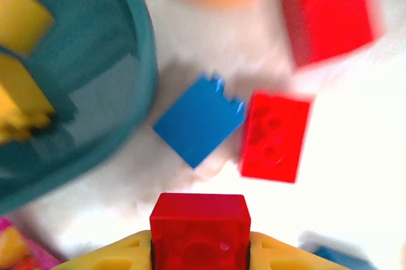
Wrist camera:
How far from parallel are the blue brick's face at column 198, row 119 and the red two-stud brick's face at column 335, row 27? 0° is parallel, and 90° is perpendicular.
0 deg

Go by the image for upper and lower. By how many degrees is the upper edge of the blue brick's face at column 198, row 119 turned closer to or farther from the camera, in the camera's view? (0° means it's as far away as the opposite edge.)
1 deg closer to the camera

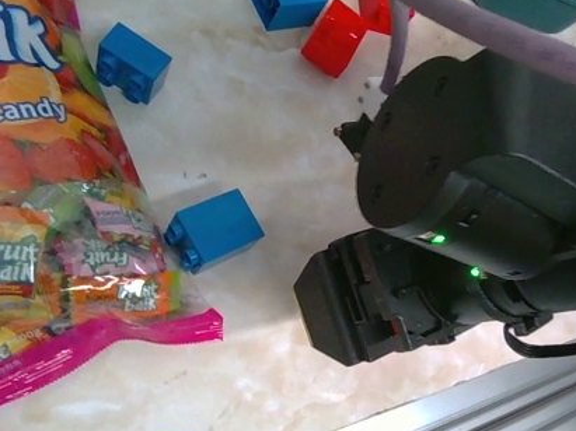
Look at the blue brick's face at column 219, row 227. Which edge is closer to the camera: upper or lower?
the lower edge

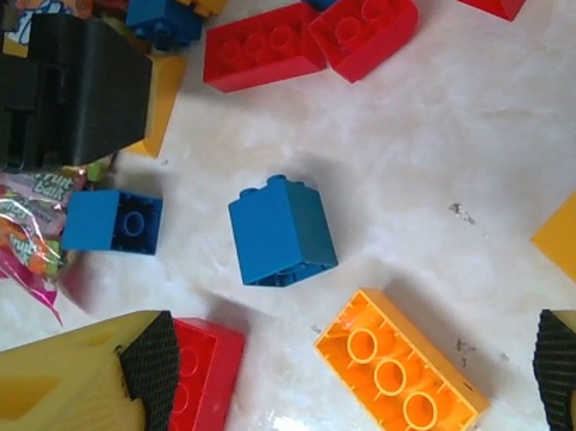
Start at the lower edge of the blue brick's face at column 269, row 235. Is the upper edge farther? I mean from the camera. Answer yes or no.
yes

